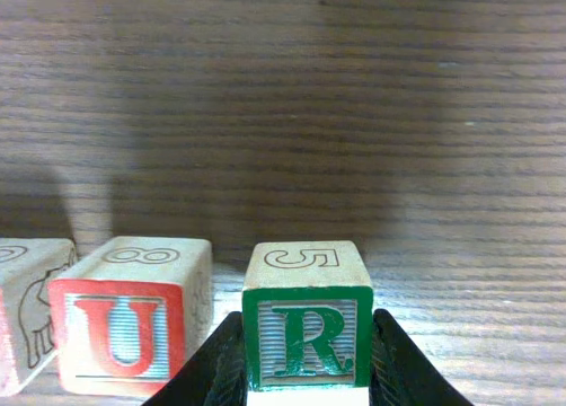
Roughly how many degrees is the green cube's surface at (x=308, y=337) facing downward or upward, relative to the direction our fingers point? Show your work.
Normal (right, down, forward): (-0.04, 0.10, -0.99)
Fingers: (0.05, -0.44, 0.90)
Result: 20 degrees up
